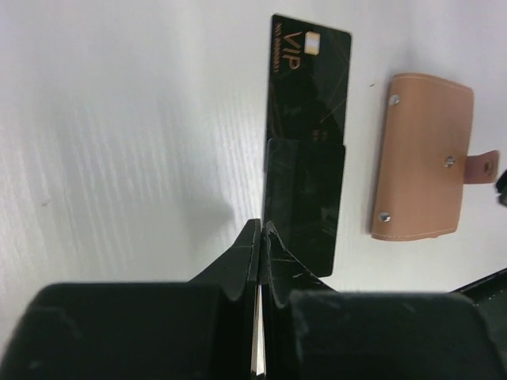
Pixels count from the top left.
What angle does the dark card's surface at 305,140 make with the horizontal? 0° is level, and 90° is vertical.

0 degrees

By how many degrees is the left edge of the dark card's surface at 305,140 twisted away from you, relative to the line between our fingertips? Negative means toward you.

-26

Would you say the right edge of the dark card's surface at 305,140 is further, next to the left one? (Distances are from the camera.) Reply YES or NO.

YES

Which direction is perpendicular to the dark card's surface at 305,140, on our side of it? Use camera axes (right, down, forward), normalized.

(0.40, 0.14, -0.91)

